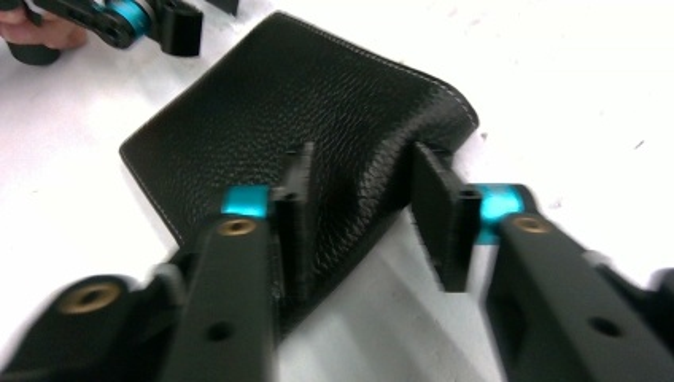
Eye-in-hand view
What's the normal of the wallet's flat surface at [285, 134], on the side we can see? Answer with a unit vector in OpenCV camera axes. [-0.28, -0.41, -0.87]
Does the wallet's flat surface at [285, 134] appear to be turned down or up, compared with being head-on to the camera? Up.
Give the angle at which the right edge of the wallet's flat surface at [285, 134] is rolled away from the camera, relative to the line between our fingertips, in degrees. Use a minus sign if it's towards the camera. -17
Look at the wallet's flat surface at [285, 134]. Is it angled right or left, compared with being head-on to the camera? Left.
